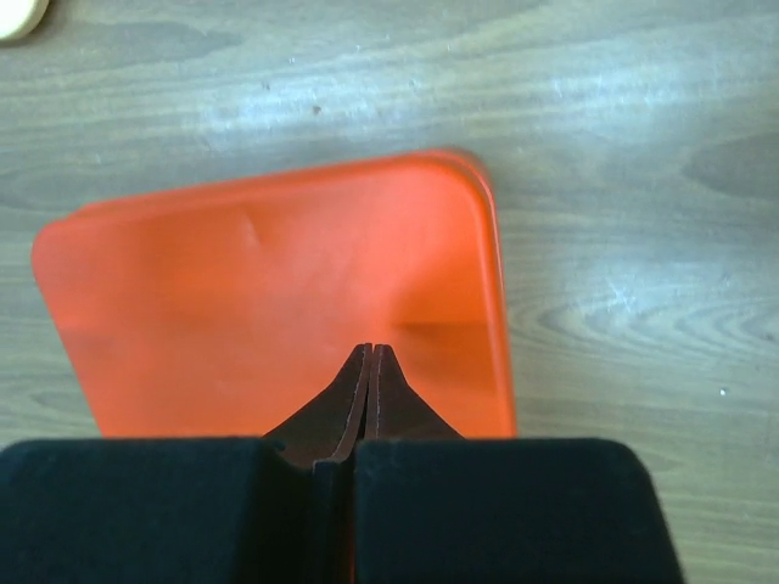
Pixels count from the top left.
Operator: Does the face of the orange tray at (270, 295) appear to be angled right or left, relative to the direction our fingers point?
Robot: left
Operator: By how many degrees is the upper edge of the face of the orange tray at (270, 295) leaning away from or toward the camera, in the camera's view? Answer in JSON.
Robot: {"direction": "toward", "degrees": 19}
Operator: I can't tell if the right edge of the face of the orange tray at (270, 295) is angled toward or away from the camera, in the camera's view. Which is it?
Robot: toward
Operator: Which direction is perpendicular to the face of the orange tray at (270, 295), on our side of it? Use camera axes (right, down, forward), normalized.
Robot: [-0.22, 0.28, -0.93]
